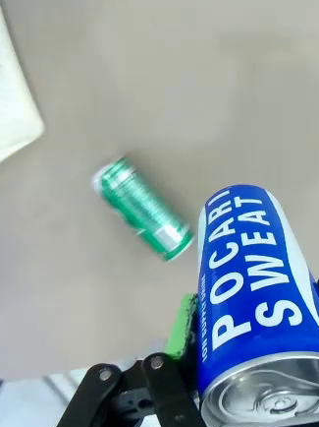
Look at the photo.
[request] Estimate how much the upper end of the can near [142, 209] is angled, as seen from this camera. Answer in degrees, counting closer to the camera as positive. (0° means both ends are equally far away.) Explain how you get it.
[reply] Ends: upper [104, 165]; lower [182, 252]
Axis, lower to upper (right, down, forward): (-0.66, -0.73, -0.16)
Result: 7
